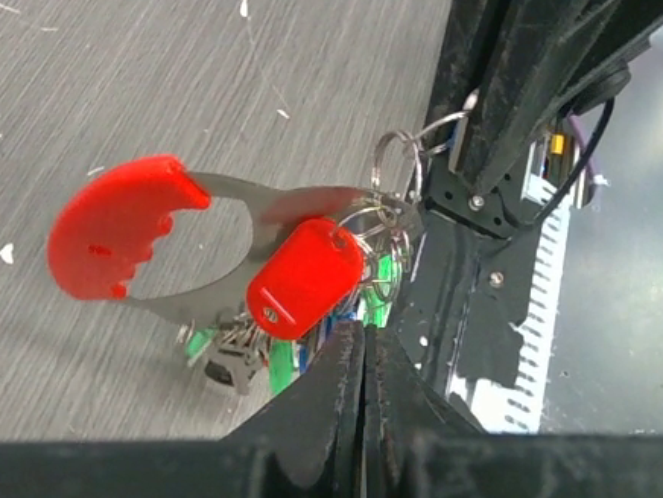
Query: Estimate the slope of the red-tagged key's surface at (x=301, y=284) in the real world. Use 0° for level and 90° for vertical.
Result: 69°
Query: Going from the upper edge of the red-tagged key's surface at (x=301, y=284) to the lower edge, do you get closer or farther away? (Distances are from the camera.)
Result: farther away
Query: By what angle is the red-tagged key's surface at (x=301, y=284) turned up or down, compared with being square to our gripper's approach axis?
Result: 23° up
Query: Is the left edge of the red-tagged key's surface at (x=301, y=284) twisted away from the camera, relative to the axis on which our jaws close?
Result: yes
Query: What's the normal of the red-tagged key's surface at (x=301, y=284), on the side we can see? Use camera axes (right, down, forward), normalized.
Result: x=-0.44, y=0.42, z=-0.80
